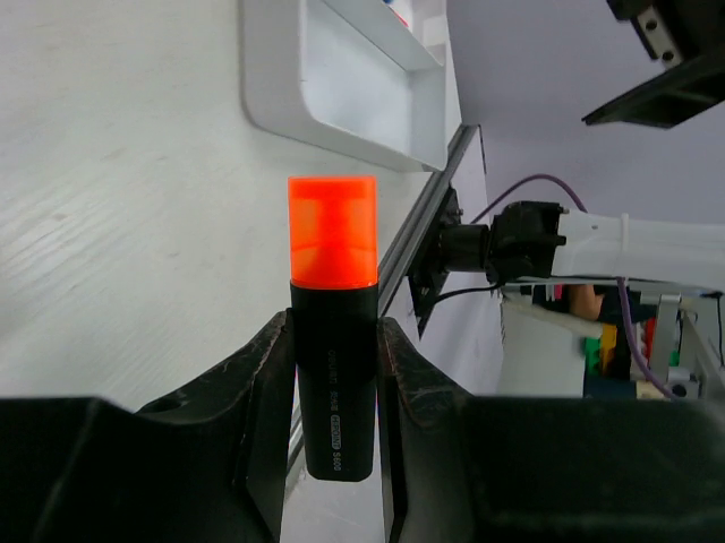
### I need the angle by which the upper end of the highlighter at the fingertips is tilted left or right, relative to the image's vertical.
left by 1 deg

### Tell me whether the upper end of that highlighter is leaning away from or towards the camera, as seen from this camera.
towards the camera

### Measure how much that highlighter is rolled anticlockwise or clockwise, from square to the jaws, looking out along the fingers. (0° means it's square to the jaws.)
0 deg

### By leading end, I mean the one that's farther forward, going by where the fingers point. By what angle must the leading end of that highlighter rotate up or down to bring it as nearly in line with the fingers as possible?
turn it down by 54 deg

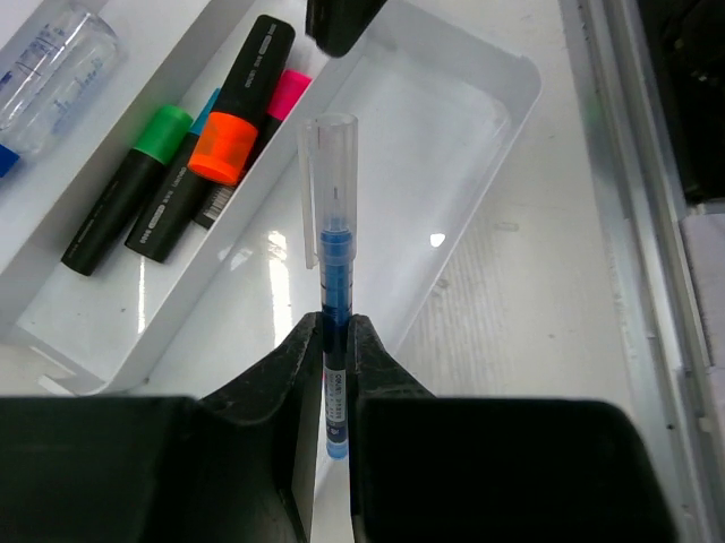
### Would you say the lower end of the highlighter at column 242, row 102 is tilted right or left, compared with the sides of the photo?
left

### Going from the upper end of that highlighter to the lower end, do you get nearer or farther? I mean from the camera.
nearer

